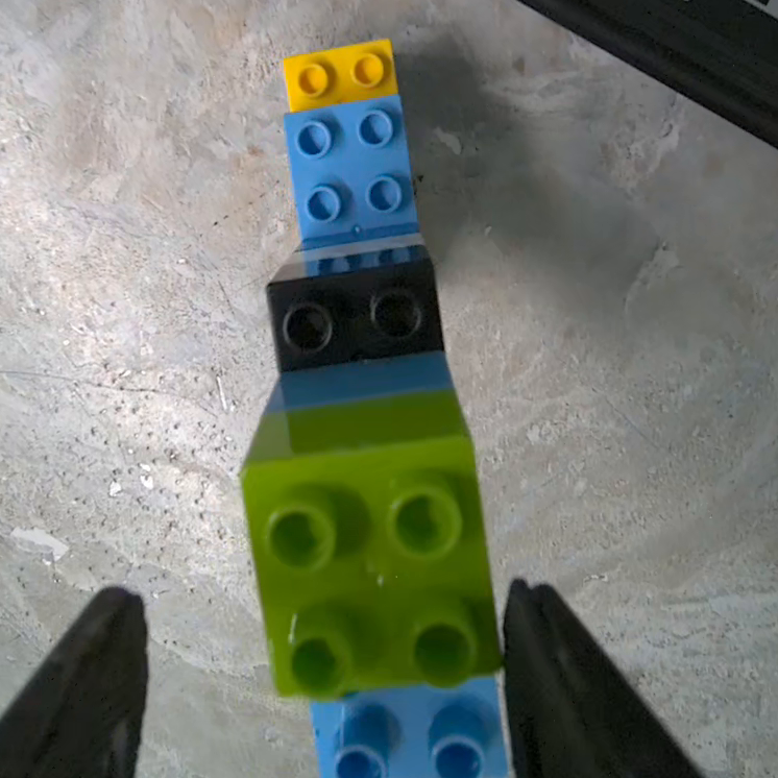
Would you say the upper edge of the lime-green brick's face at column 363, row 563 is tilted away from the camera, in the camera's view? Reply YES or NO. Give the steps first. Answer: Normal (right, down, forward): x=0.04, y=0.25, z=-0.97
Result: NO
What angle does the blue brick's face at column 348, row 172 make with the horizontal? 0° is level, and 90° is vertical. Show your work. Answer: Normal (right, down, forward): x=0.01, y=0.31, z=-0.95
Up: x=0.03, y=0.36, z=-0.93
Result: 3 deg
